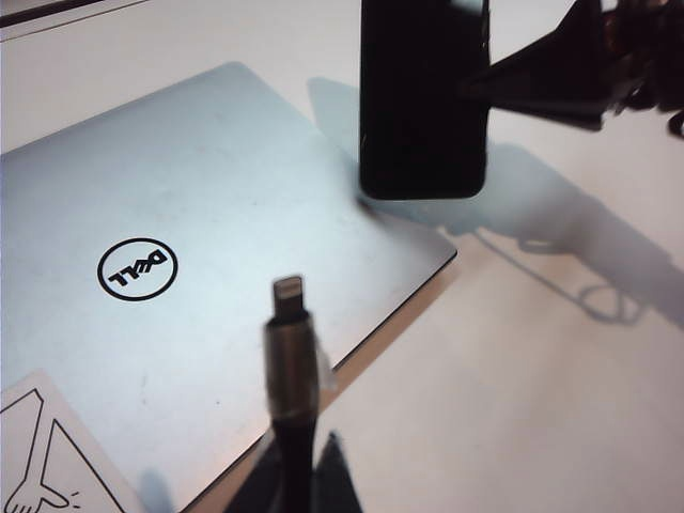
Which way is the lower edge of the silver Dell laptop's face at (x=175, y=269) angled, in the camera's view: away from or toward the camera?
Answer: toward
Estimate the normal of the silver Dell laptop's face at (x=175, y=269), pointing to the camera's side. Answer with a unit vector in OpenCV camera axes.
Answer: (0.20, -0.54, -0.82)
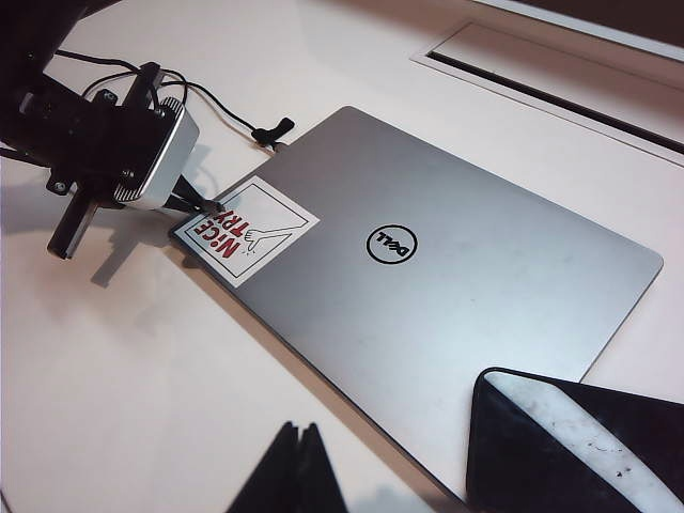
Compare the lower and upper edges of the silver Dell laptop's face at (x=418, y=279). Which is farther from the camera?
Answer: upper
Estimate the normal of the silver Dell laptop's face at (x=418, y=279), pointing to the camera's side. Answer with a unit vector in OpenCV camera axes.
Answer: (-0.13, -0.61, -0.78)
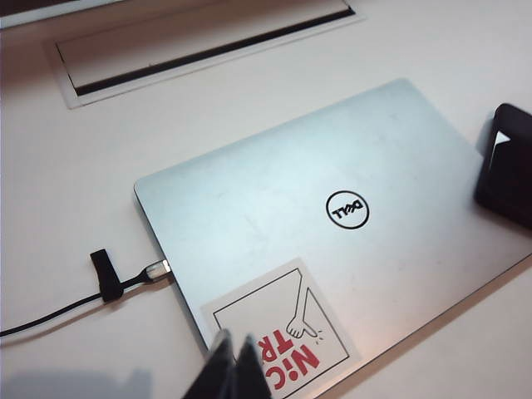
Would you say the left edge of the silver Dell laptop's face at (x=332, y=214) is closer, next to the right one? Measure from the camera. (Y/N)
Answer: Y
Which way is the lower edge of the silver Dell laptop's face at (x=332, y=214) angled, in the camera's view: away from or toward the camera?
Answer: toward
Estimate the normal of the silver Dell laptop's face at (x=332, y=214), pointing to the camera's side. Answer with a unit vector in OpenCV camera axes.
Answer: (0.07, -0.49, -0.87)
